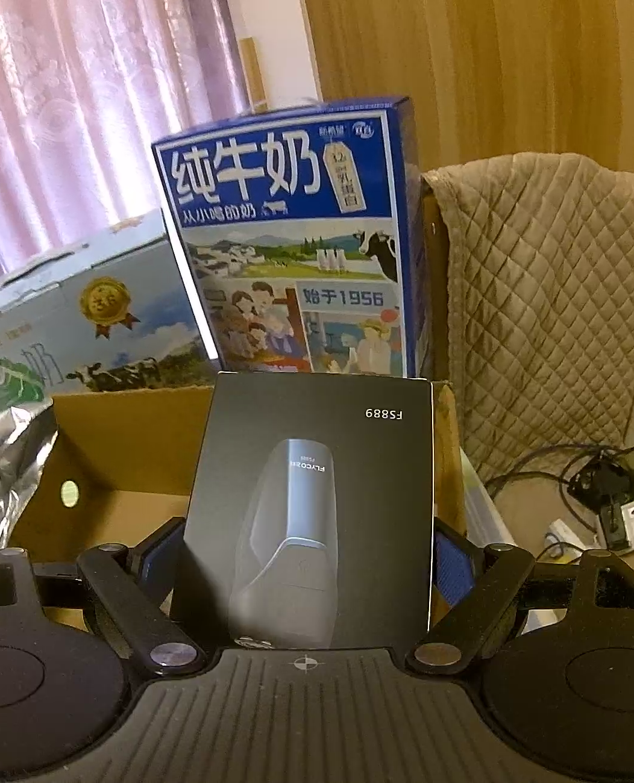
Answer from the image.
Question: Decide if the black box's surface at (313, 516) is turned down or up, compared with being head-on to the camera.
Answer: up

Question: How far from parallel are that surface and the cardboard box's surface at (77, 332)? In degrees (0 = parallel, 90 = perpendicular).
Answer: 72°

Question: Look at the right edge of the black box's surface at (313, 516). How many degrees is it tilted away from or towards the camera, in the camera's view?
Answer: towards the camera by 4°

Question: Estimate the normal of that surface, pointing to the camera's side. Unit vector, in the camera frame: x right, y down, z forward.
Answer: (-0.06, -0.52, -0.85)

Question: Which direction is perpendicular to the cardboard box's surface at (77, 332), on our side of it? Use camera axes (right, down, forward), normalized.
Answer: (0.34, 0.57, -0.75)

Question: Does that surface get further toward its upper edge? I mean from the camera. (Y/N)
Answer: N

